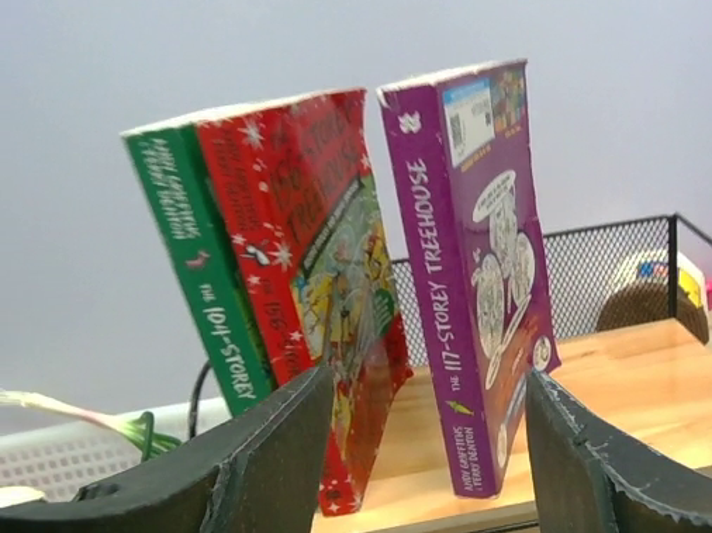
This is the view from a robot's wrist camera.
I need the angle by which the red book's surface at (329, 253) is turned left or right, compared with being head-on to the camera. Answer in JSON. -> {"direction": "right", "degrees": 68}
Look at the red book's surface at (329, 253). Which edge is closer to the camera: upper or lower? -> the lower edge
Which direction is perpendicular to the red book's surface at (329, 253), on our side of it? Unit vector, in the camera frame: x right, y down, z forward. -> [0.94, -0.09, -0.33]
